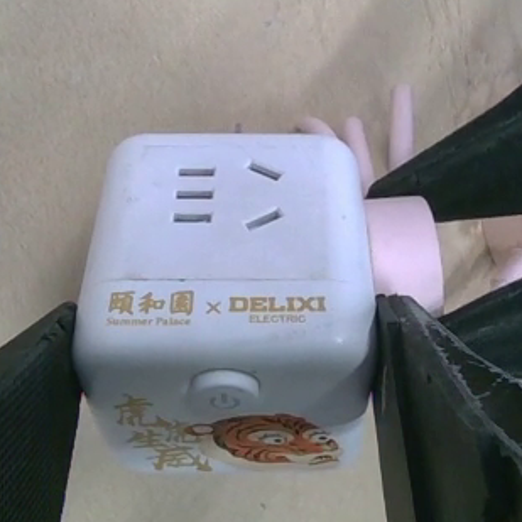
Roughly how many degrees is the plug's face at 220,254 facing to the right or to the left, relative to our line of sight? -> 4° left
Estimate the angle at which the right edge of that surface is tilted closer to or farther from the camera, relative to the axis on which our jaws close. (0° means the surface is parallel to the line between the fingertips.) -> 0°
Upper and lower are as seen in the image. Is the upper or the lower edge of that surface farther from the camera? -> upper
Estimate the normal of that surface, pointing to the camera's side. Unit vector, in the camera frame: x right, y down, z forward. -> x=-0.01, y=-0.56, z=-0.83
